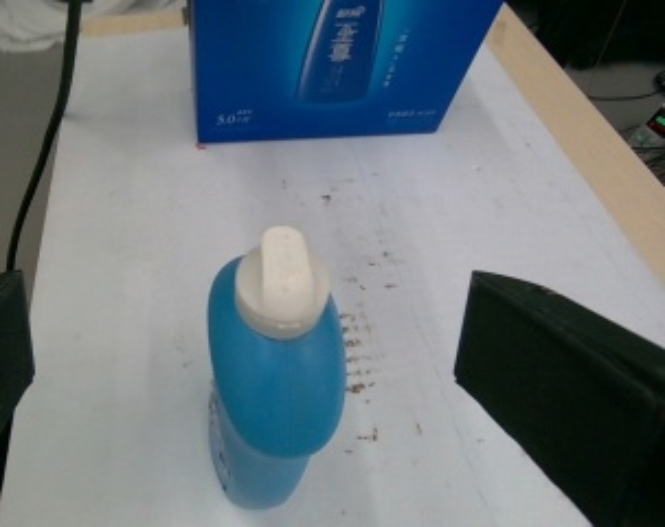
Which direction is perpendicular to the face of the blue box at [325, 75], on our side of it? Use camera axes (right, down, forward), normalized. (0.20, 0.83, -0.53)
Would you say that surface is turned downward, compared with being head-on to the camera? yes
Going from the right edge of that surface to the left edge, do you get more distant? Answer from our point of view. no
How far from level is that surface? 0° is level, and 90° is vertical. 89 degrees
